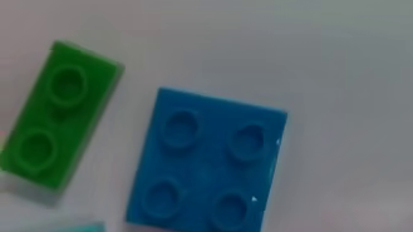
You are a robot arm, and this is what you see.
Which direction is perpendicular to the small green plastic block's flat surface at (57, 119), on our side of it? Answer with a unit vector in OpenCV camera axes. (-0.04, 0.03, -1.00)
